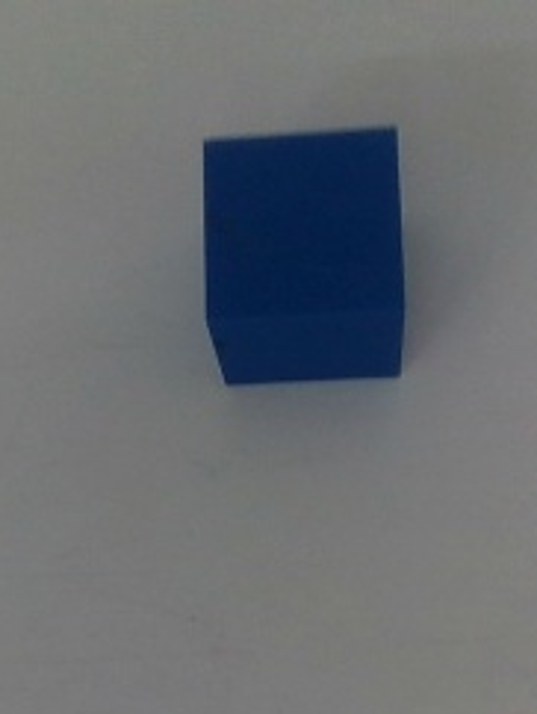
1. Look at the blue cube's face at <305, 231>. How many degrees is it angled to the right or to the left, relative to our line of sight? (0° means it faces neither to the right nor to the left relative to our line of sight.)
left by 2°
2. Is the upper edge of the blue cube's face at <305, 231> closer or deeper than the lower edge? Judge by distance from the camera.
deeper
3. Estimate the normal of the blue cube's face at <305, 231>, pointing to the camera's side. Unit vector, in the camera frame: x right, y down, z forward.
x=-0.06, y=-0.32, z=-0.95
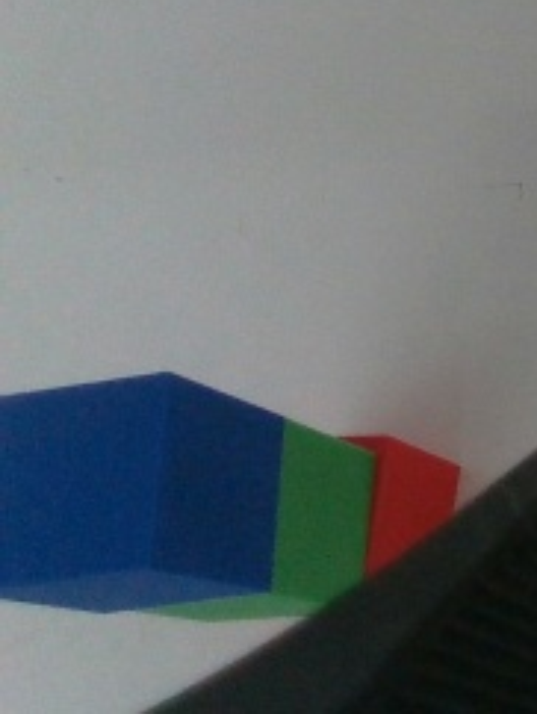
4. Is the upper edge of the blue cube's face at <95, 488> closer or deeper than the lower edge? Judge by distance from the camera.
deeper
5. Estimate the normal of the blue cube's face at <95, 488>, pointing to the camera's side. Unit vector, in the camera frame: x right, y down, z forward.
x=-0.53, y=-0.24, z=-0.81
